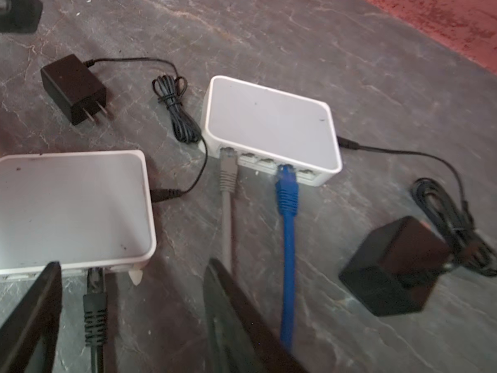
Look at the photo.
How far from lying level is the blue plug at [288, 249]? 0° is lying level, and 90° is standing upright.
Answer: 1°.
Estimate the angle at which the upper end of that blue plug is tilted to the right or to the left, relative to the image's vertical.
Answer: 1° to the left.
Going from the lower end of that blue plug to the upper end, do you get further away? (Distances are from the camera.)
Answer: Yes.
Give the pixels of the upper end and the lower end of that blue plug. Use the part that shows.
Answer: [287, 164] and [289, 350]
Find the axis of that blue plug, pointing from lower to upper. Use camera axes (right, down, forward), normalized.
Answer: [0.10, -0.86, 0.50]
